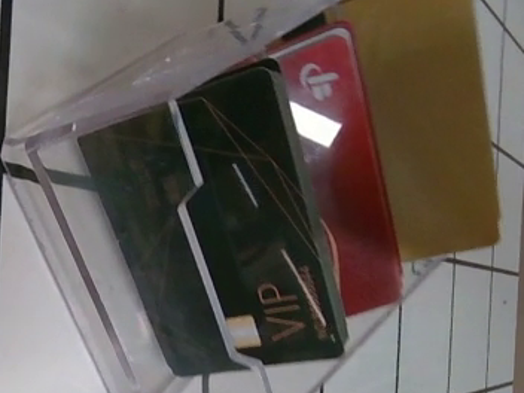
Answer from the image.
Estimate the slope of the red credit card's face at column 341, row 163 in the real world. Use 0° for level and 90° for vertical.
47 degrees
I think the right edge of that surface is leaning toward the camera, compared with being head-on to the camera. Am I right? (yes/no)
no
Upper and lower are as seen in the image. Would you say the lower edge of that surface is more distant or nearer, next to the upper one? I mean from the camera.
more distant
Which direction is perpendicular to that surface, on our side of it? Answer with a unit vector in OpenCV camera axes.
x=0.28, y=0.26, z=-0.92
